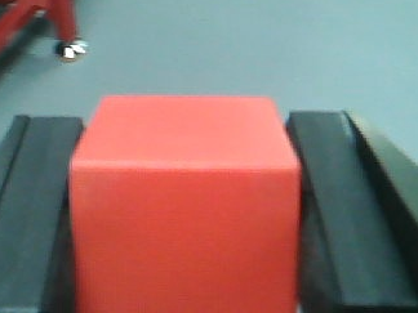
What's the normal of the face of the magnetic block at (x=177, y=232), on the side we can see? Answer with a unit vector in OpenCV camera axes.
x=0.07, y=0.45, z=-0.89
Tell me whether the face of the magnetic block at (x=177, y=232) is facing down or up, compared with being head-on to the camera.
Down
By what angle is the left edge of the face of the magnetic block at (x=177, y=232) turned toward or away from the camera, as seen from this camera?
2 deg toward the camera
